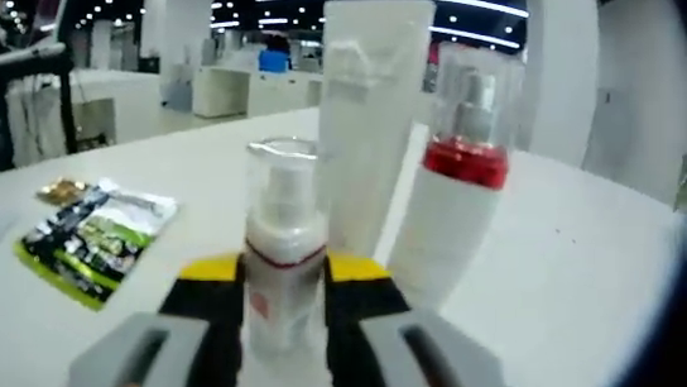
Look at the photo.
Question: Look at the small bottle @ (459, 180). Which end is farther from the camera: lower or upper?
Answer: lower

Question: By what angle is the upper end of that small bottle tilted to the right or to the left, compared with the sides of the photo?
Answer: right by 17°

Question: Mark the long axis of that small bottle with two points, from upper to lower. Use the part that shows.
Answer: (484, 49) and (406, 302)

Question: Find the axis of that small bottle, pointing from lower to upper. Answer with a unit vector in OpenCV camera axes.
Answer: (0.25, -0.92, -0.30)

